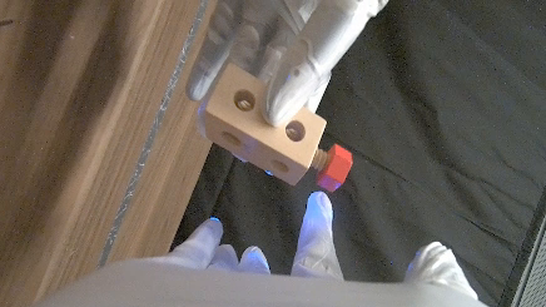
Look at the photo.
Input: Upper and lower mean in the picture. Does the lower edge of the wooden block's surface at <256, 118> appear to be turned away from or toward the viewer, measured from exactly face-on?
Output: Toward
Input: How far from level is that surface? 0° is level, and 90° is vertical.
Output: 86°
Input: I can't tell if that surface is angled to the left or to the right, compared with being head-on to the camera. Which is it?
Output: Right
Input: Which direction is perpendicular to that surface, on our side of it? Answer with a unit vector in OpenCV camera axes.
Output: (0.20, -0.39, -0.90)
